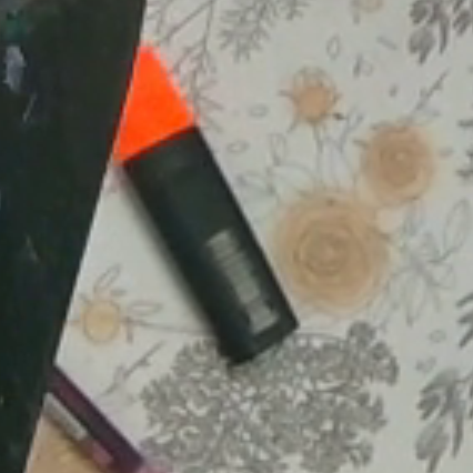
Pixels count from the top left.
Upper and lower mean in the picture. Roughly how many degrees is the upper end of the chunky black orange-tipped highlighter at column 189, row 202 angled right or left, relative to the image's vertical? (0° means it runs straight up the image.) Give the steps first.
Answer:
Ends: upper column 122, row 57; lower column 259, row 353
Result: left by 25°
